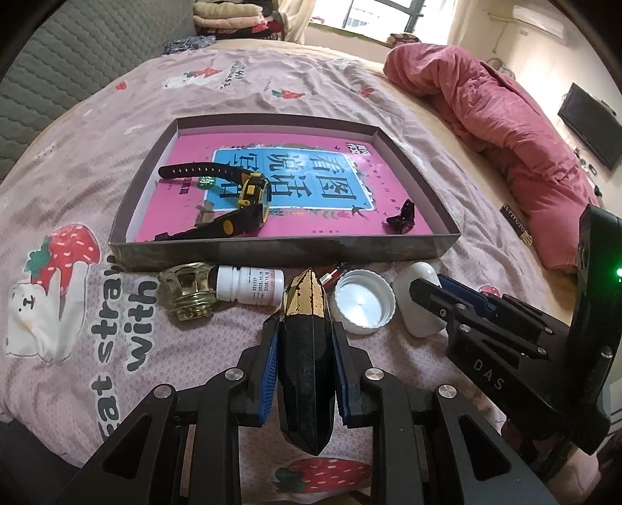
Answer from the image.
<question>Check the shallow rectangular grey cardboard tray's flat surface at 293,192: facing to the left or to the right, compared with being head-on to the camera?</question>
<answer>right</answer>
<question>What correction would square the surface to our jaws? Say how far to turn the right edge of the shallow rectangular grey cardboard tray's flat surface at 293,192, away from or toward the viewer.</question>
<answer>turn it 9° toward the viewer</answer>
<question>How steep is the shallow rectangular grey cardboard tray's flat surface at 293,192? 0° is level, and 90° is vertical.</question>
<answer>3°</answer>
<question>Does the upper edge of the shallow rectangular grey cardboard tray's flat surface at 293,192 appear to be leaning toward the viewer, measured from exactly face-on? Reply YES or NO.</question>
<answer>NO</answer>
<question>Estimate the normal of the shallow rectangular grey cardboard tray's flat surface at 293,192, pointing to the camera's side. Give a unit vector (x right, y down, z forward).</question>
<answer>x=0.19, y=-0.59, z=-0.78</answer>
